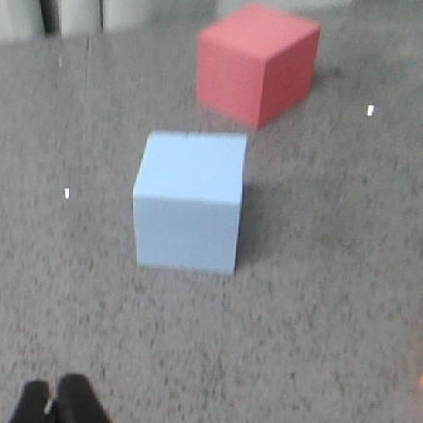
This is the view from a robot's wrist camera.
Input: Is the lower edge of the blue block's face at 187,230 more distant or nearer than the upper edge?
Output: More distant
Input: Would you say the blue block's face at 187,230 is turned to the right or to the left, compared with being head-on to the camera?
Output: To the left
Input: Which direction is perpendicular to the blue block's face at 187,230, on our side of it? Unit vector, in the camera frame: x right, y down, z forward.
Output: (-0.10, 0.69, -0.72)
